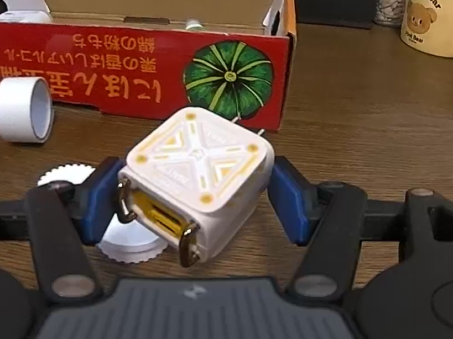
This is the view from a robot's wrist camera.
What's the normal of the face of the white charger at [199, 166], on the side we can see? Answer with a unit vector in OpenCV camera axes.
[0.04, -0.64, -0.77]
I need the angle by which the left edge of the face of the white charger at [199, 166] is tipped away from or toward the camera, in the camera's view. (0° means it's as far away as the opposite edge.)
0°
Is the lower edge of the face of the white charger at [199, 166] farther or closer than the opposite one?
closer
